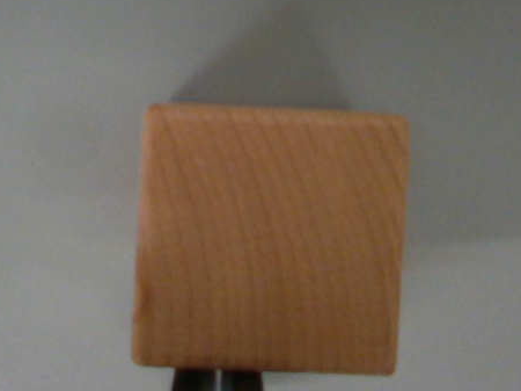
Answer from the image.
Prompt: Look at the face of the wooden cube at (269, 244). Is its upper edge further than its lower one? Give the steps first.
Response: Normal (right, down, forward): x=0.08, y=0.14, z=-0.99
Result: no

